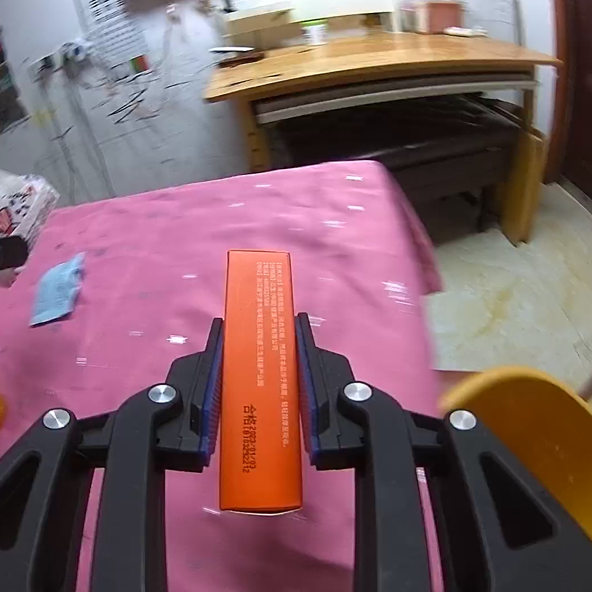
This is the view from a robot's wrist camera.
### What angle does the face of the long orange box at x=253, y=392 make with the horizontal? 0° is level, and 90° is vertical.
19 deg

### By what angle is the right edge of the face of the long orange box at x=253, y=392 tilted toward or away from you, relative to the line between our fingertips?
2 deg away

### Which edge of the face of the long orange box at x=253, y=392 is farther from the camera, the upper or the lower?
upper

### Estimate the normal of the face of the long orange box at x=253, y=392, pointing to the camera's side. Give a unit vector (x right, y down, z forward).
x=0.13, y=-0.53, z=-0.84

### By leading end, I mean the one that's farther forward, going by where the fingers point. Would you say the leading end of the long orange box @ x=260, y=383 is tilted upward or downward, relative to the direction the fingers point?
up

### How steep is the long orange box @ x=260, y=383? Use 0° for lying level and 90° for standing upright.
12 deg

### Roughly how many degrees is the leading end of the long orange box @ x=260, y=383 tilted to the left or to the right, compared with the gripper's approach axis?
0 deg

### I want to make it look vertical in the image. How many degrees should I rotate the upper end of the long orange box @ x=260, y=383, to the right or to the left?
0 deg

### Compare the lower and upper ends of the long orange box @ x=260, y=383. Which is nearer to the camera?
lower

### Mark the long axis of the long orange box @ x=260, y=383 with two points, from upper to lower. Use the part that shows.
x=259, y=249 and x=261, y=514

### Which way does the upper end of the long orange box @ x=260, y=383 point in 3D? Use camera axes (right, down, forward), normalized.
x=-0.07, y=-0.85, z=0.52

